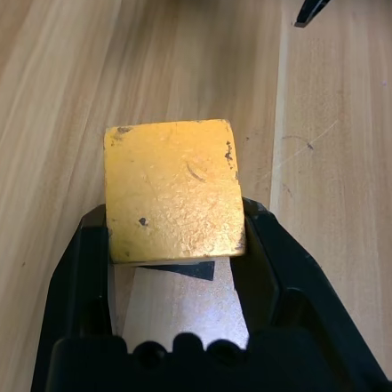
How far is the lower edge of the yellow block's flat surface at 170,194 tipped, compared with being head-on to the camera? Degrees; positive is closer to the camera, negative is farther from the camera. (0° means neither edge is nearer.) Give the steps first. Normal (right, down, forward): (0.03, -0.36, -0.93)
Result: 21
